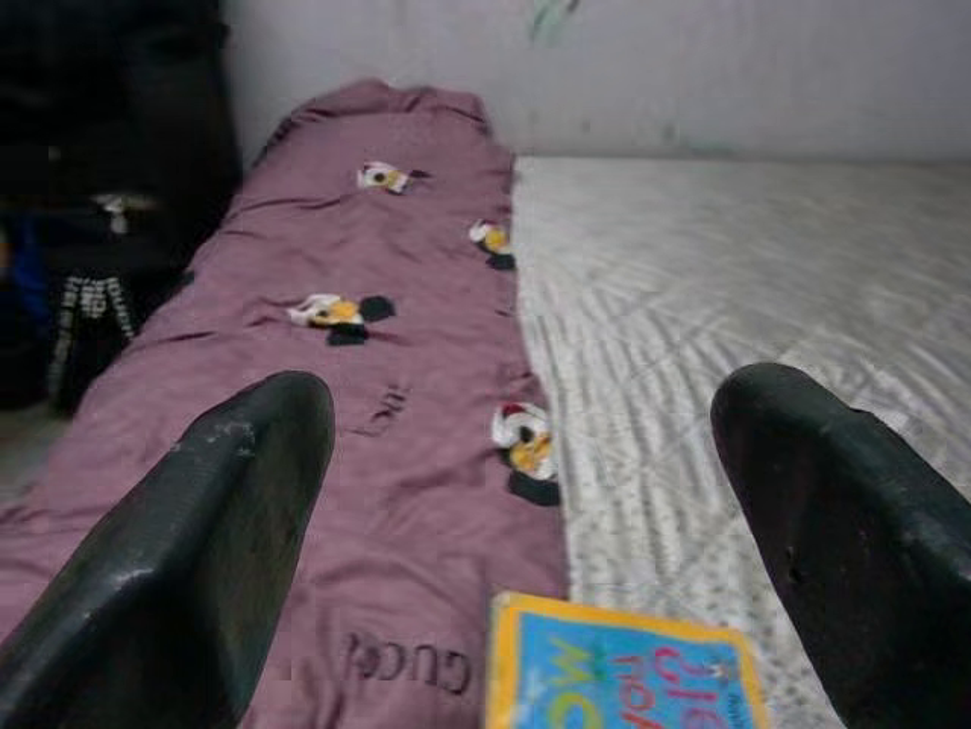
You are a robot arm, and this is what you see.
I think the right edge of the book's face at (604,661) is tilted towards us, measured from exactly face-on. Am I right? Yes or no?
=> No
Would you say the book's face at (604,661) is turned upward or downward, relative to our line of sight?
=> Upward
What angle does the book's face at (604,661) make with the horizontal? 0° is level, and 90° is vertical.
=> 9 deg
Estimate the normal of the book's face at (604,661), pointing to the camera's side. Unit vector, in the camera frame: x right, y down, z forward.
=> (0.18, -0.76, -0.63)
